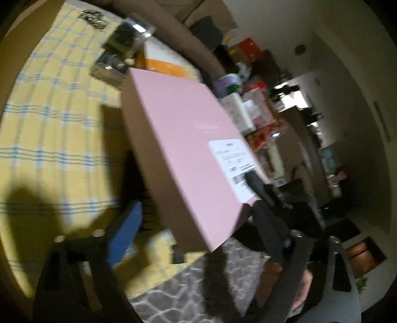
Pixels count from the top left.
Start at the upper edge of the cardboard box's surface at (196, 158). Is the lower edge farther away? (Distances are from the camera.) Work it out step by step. Normal (right, down, forward): (0.58, -0.46, -0.67)
Result: No.
